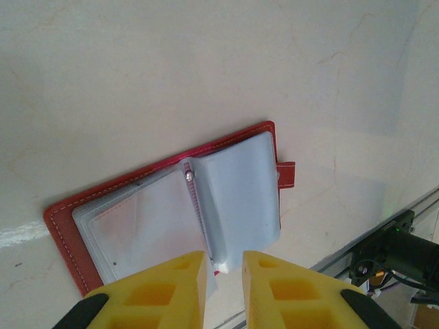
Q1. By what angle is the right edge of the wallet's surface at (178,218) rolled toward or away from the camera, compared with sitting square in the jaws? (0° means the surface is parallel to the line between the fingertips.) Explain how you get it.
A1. Normal (right, down, forward): (0.56, 0.24, -0.79)
Line between the fingertips: (1.00, -0.02, -0.02)
Result: Away by 35°.

